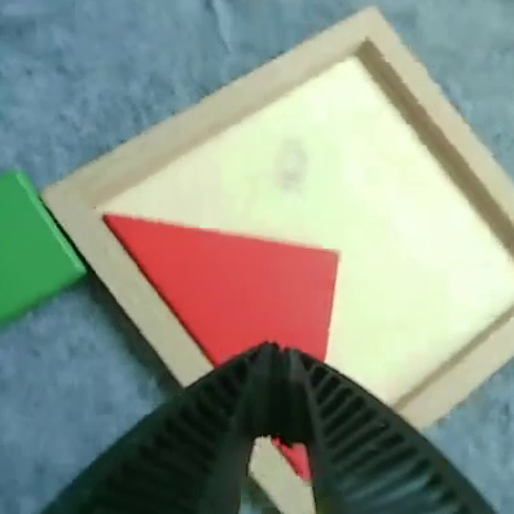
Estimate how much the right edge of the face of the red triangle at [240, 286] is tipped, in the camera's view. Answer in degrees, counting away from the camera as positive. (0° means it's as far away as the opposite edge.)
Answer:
6
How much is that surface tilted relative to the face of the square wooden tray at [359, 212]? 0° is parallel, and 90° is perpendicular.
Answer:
3 deg
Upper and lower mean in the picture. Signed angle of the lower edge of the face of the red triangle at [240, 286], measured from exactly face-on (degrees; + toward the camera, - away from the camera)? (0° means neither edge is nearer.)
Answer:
7
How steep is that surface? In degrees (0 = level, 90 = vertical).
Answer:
2 deg
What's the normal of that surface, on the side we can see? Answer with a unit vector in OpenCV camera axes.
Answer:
x=0.14, y=-0.17, z=-0.98
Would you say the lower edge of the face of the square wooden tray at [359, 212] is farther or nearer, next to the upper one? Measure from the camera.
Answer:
nearer
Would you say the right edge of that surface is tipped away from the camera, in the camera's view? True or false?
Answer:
true
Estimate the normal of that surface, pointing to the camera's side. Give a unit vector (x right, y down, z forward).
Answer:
x=0.10, y=-0.14, z=-0.98
